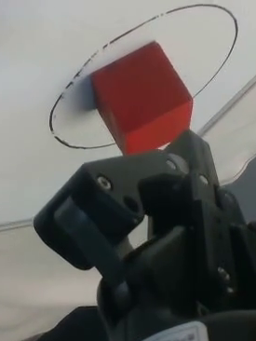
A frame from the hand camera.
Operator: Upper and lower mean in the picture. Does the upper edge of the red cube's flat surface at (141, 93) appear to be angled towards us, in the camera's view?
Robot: No.
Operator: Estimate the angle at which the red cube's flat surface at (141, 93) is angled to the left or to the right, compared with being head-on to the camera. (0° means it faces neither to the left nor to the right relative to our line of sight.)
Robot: 6° to the left.
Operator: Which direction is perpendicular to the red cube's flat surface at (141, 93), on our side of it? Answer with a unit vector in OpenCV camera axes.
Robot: (-0.11, -0.32, -0.94)
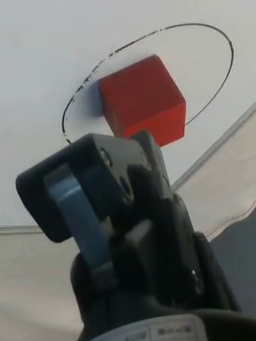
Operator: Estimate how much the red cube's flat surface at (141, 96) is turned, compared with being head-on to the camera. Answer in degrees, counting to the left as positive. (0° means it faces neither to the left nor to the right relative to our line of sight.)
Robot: 8
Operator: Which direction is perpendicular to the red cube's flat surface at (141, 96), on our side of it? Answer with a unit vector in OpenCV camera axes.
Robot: (-0.14, -0.44, -0.89)
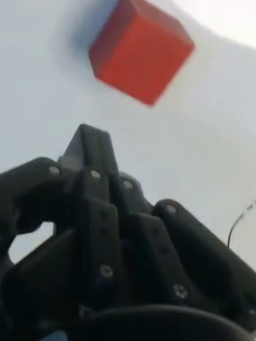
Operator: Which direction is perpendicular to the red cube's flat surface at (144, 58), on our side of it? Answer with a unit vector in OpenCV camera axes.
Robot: (0.09, 0.60, -0.79)
